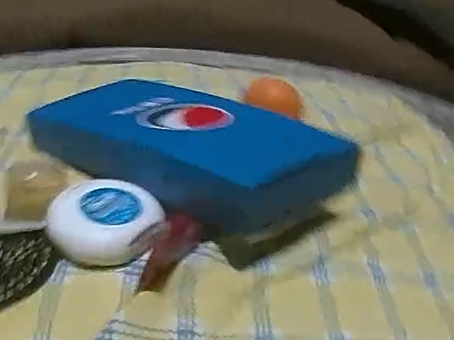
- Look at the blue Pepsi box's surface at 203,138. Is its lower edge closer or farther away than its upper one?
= closer
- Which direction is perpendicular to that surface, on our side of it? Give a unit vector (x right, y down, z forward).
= (0.02, -0.89, -0.45)
